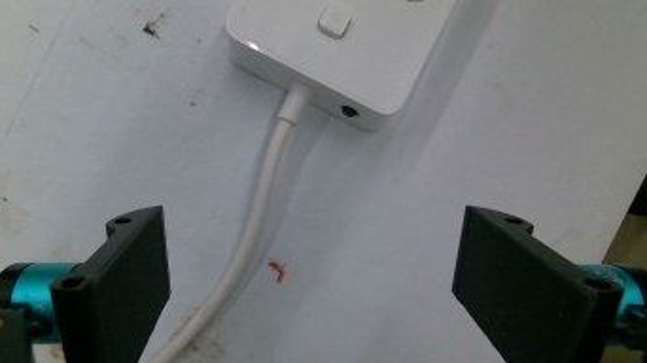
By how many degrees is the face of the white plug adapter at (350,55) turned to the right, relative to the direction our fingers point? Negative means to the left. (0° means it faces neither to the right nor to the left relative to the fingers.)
2
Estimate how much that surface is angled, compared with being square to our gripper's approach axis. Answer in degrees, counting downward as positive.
-18
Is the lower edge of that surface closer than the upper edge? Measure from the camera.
Yes
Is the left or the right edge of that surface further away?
The right edge
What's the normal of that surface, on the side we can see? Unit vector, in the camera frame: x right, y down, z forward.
[0.15, -0.12, -0.98]
